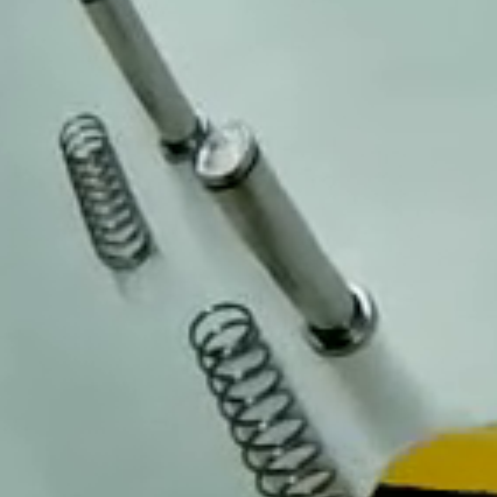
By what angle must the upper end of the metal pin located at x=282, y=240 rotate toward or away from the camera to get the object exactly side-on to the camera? Turn it away from the camera by 51°.
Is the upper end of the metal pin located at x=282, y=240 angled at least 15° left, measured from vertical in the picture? Yes.
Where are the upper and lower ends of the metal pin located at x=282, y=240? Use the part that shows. x=212, y=129 and x=360, y=347
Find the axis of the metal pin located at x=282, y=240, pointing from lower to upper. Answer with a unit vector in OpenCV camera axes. [-0.40, -0.53, -0.75]
